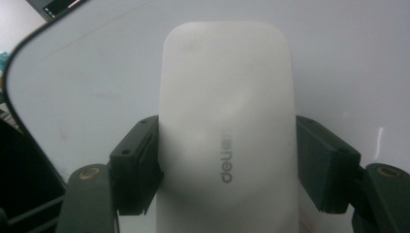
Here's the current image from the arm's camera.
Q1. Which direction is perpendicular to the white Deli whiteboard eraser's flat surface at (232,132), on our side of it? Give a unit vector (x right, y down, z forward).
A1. x=-0.05, y=-0.19, z=-0.98

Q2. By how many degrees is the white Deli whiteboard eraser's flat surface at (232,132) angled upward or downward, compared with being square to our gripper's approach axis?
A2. 28° up

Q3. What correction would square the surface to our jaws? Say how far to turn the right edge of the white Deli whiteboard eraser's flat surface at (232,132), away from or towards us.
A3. turn it 3° away from us

